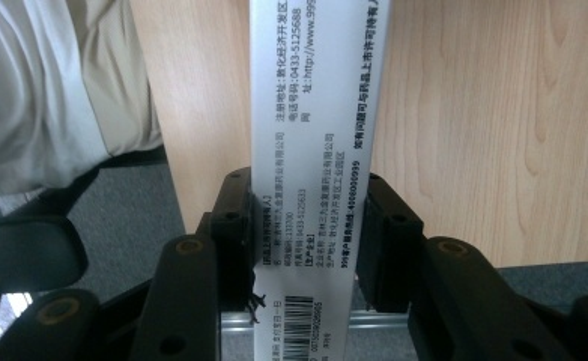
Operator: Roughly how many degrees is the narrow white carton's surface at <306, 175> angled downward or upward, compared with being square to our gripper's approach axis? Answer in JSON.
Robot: {"direction": "down", "degrees": 3}
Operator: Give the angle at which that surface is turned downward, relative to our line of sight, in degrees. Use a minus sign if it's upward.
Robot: 20
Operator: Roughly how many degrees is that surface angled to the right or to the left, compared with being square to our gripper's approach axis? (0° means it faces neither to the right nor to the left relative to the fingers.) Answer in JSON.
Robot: {"direction": "left", "degrees": 2}
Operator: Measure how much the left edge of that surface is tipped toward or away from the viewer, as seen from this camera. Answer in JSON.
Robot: {"direction": "toward", "degrees": 5}
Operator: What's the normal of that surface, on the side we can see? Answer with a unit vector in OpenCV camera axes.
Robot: (0.05, 0.35, -0.94)
